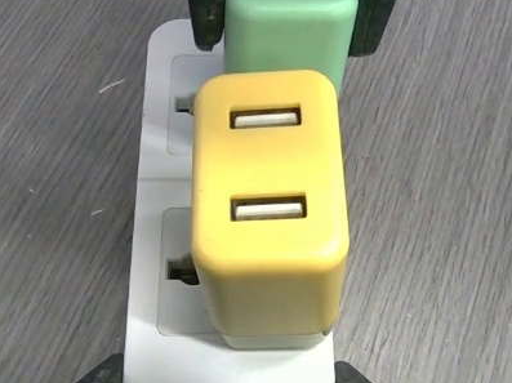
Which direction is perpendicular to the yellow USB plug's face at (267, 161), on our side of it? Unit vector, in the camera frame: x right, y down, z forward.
x=-0.02, y=-0.52, z=-0.85
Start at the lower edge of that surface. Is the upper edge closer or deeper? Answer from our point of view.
Deeper
